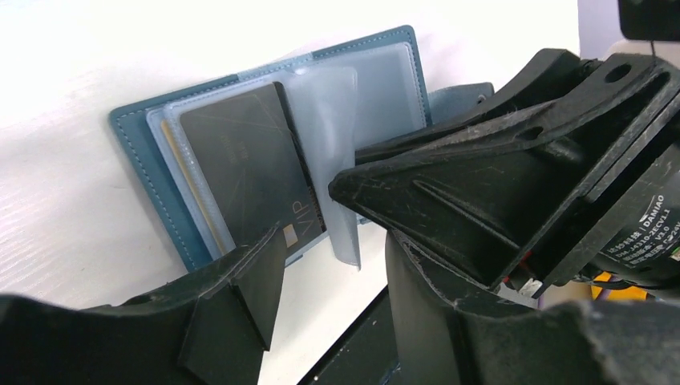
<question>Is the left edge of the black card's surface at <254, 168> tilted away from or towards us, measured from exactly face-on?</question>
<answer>Towards.</answer>
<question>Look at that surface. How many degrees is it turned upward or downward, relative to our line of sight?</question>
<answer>Down by 6 degrees.</answer>
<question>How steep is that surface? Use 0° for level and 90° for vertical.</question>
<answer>2 degrees.</answer>
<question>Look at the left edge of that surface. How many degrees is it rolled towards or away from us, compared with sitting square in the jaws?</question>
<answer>Towards by 40 degrees.</answer>
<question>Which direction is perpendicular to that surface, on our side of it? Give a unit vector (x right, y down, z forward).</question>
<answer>x=0.62, y=0.14, z=-0.77</answer>
